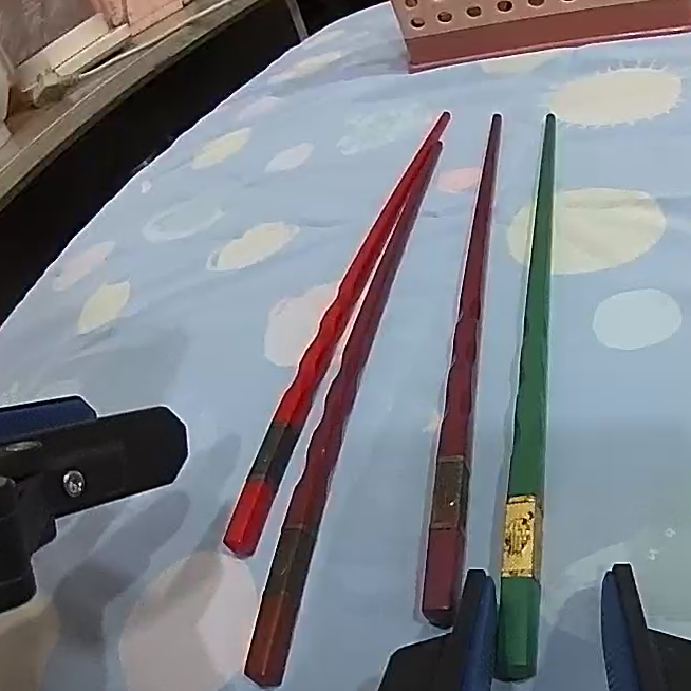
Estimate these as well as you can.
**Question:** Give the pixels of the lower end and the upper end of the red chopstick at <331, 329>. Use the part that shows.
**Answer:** <234, 554> and <449, 113>

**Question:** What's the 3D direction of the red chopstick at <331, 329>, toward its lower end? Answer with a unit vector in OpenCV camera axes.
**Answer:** [-0.32, 0.70, -0.63]

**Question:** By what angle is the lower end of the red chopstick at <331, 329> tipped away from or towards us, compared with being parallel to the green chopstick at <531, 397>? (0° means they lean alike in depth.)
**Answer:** 4° away

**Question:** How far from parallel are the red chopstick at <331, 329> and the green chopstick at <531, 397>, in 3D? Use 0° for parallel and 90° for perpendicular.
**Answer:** 6°

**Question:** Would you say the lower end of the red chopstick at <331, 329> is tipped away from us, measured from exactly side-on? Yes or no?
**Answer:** no

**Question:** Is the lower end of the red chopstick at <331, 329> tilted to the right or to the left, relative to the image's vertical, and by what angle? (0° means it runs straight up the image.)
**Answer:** 26° left

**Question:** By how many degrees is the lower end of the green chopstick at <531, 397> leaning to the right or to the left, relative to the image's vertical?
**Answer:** 4° left

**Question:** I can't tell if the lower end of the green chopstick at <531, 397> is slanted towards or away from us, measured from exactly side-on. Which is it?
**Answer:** towards

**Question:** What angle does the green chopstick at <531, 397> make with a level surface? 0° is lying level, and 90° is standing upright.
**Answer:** 1°

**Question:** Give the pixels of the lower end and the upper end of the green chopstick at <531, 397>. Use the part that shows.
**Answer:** <514, 681> and <550, 114>

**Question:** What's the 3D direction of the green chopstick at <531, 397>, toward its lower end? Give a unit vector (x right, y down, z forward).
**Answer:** [-0.24, 0.69, -0.69]

